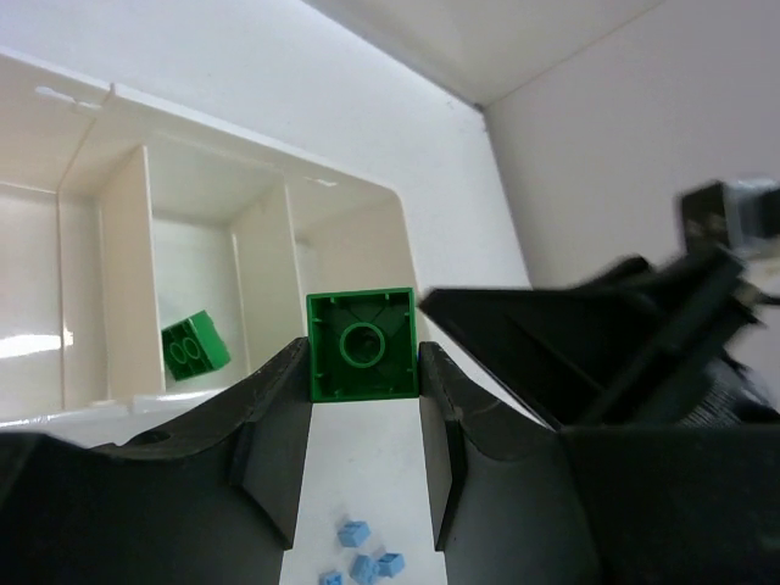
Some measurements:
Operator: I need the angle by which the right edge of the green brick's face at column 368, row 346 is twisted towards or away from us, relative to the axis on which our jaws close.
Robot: Towards by 5 degrees
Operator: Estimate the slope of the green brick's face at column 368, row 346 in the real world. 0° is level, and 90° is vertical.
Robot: 56 degrees
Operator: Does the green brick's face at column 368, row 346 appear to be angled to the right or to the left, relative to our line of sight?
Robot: Left
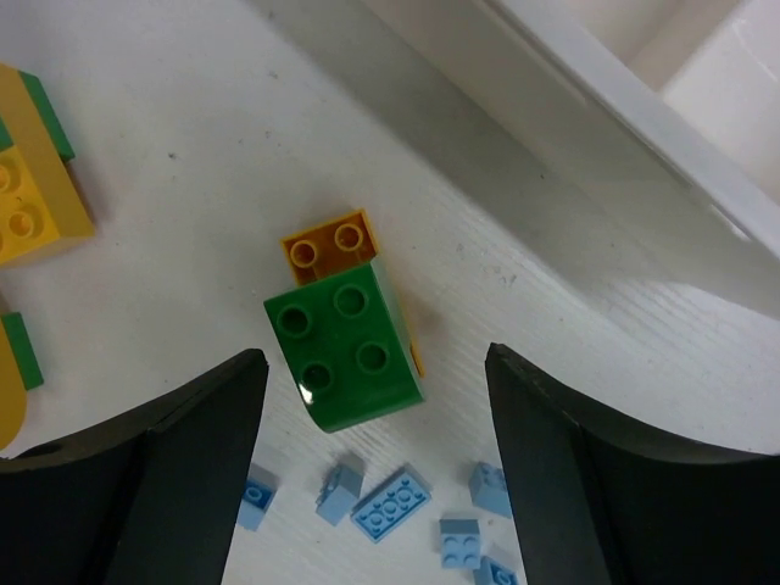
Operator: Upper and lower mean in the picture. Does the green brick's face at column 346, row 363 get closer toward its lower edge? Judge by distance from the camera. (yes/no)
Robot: No
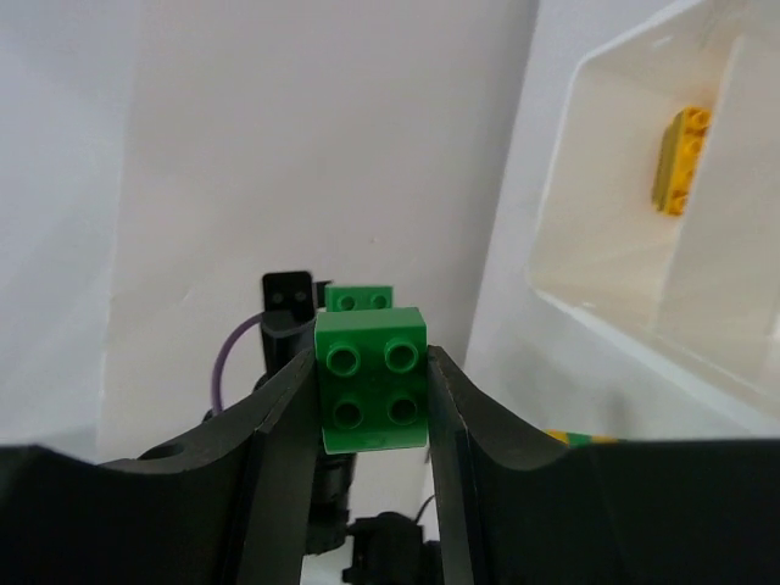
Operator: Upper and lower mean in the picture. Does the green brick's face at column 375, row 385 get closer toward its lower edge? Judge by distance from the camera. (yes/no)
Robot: No
